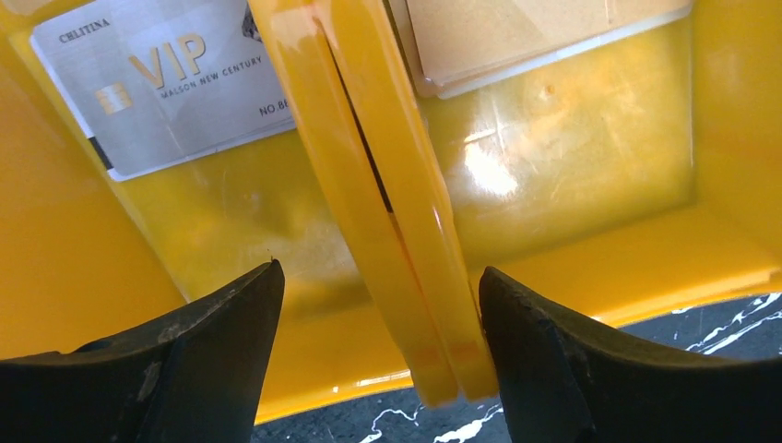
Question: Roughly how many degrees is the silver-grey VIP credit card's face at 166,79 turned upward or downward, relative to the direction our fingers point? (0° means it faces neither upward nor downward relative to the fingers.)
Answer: Upward by 25 degrees

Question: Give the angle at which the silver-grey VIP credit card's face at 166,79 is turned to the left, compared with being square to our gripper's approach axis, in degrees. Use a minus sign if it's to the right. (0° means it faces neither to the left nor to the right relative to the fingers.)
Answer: 0

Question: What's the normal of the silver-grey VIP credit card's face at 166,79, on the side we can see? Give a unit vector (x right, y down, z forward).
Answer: [0.01, 0.41, -0.91]

